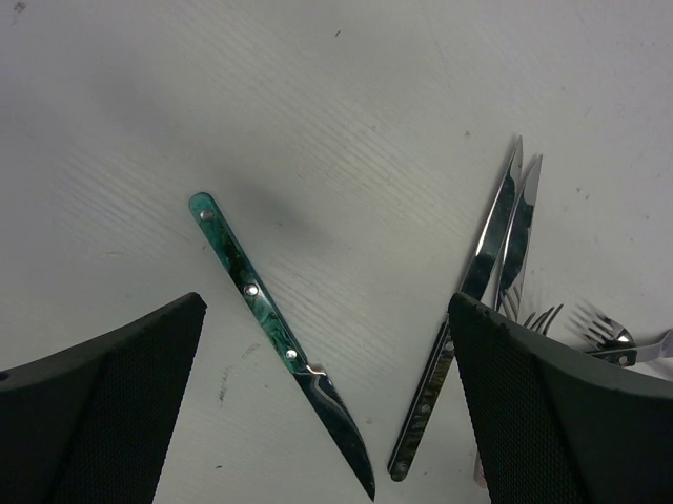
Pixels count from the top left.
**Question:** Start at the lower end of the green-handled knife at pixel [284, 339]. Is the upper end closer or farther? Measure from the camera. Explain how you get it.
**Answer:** Ends: upper [193, 195]; lower [382, 492]
Axis, lower to upper (right, down, forward): x=-0.44, y=-0.84, z=-0.32
Result: Closer

